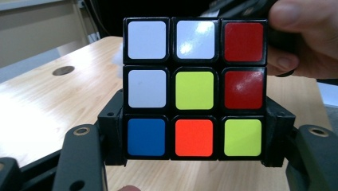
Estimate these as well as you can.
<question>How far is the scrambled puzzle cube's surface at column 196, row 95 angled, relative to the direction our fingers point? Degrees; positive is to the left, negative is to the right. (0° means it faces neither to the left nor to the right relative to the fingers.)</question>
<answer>2</answer>
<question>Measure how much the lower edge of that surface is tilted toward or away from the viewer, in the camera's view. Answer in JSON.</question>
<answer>{"direction": "away", "degrees": 5}</answer>
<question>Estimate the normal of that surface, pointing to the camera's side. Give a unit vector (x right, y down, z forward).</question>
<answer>(-0.03, 0.08, -1.00)</answer>
